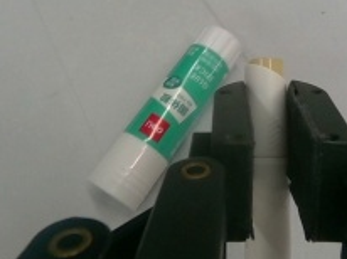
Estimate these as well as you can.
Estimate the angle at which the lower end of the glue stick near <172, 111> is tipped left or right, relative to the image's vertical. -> left by 36 deg
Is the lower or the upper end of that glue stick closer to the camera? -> the lower end
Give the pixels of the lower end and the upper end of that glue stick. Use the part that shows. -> <111, 195> and <228, 32>
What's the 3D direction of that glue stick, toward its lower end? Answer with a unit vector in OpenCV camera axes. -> [-0.55, 0.80, -0.25]
